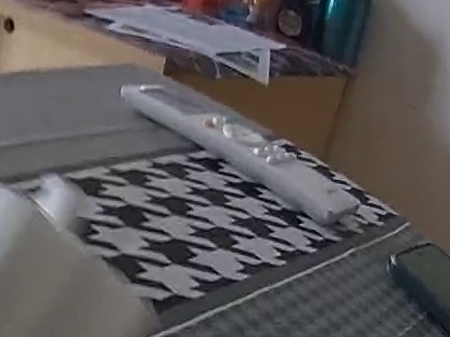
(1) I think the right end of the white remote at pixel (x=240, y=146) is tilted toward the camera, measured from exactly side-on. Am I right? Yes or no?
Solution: Yes.
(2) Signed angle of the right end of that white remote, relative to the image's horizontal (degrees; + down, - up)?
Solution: 30
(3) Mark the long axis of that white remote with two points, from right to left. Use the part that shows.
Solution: (x=351, y=217) and (x=123, y=84)
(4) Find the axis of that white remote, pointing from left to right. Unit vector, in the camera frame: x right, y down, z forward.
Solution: x=0.76, y=0.44, z=-0.47
